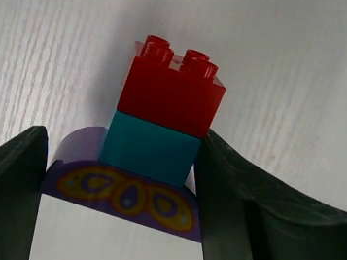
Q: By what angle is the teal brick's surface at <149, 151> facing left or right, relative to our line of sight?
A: 2 deg right
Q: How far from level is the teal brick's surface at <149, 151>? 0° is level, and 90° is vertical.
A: 5 deg
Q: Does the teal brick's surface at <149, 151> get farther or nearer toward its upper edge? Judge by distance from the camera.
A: nearer
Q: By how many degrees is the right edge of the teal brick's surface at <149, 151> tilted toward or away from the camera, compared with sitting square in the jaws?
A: 0 deg
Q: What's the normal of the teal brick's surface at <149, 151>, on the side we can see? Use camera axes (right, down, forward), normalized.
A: x=0.09, y=0.37, z=-0.93
